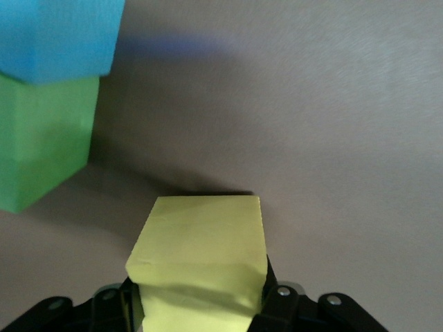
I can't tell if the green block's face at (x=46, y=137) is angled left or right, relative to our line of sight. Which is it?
Right.
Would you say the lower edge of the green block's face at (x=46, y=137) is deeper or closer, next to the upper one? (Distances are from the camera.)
Deeper.
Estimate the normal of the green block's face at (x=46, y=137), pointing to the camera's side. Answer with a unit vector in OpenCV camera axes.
(0.95, 0.32, 0.05)
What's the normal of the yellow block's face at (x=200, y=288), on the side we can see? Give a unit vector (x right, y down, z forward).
(-0.06, 0.35, -0.94)
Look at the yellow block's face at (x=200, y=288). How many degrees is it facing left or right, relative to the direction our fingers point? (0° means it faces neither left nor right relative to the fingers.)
4 deg left.
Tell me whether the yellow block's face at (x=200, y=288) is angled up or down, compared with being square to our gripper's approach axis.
Down.
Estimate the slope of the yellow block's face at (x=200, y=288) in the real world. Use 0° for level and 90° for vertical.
2 deg.
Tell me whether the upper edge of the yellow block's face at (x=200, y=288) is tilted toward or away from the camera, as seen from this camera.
Toward.
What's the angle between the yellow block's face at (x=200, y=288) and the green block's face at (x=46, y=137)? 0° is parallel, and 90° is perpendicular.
90 deg.
